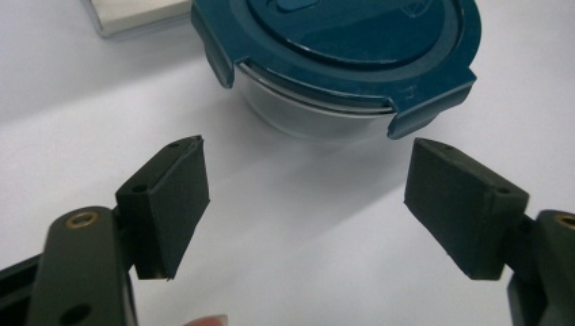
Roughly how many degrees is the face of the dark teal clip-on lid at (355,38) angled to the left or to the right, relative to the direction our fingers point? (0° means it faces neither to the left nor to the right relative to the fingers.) Right by 9°
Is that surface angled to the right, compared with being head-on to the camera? Yes
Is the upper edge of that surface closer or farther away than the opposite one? Farther away
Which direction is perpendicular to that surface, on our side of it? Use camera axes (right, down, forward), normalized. [0.12, -0.37, -0.92]
